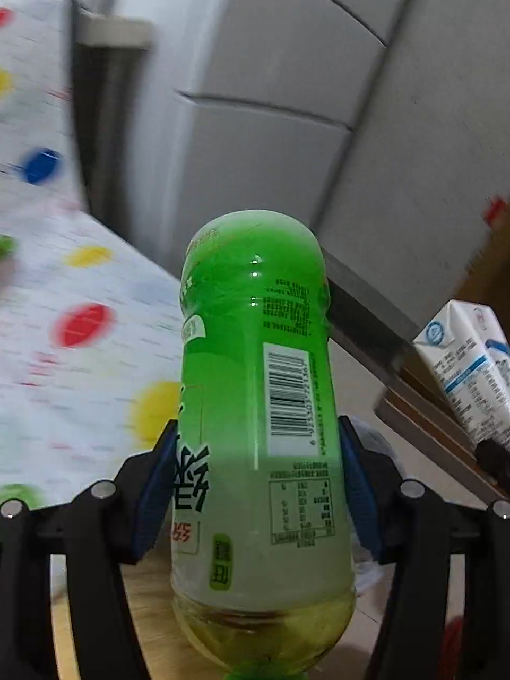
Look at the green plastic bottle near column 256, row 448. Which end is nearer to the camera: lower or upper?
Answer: lower
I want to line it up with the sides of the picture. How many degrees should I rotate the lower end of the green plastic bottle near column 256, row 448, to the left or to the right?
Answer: turn it 2° left
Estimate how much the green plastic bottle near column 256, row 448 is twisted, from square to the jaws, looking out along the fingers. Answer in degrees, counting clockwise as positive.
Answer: -3
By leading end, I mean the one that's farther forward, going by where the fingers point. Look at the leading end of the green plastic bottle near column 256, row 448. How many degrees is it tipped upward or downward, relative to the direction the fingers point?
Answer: 47° up
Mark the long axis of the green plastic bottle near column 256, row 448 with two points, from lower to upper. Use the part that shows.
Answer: column 266, row 679 and column 249, row 210
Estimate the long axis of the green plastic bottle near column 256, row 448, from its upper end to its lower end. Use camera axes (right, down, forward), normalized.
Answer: x=0.03, y=0.87, z=-0.49
